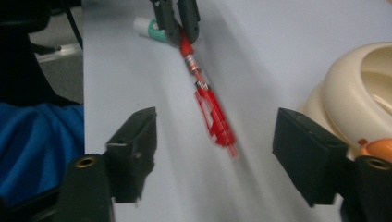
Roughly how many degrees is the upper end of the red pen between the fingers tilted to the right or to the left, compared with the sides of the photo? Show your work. Ends: upper <178, 30>; lower <232, 158>
Result: left by 23 deg
